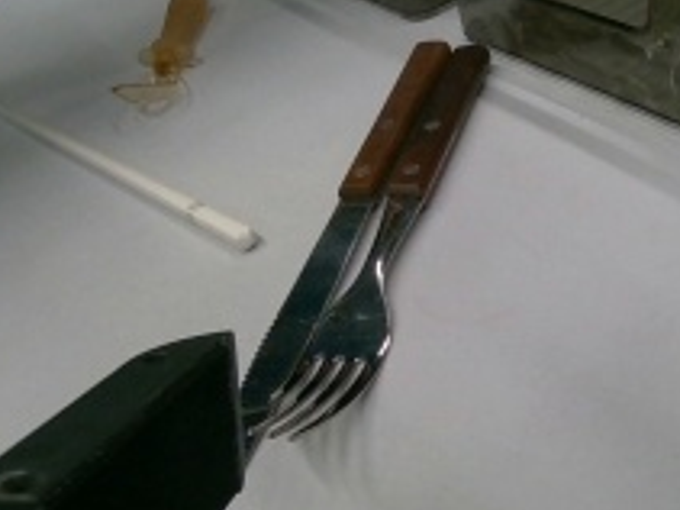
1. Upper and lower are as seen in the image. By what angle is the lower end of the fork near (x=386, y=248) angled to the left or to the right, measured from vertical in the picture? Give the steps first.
Ends: lower (x=300, y=450); upper (x=474, y=44)
Result: left by 23 deg
